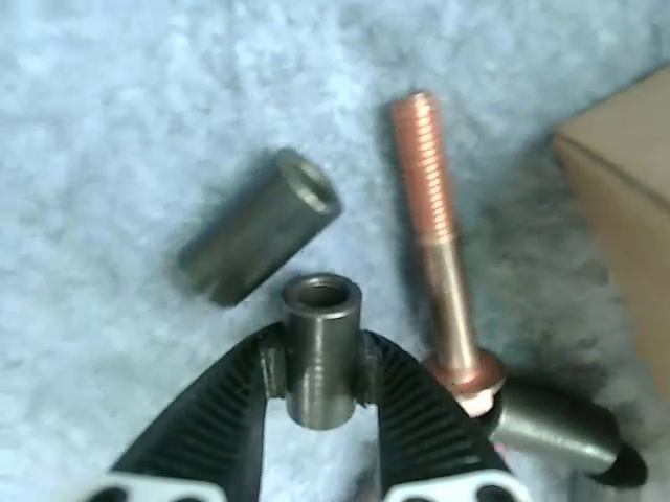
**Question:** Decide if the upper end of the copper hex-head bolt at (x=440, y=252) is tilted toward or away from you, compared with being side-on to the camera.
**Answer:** Toward.

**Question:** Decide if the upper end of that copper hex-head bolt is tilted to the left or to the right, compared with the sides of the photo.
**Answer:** Left.

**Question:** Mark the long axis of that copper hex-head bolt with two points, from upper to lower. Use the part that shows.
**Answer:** (x=412, y=93) and (x=470, y=416)

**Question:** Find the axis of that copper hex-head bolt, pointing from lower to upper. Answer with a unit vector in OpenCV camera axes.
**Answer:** [-0.25, -0.89, -0.39]

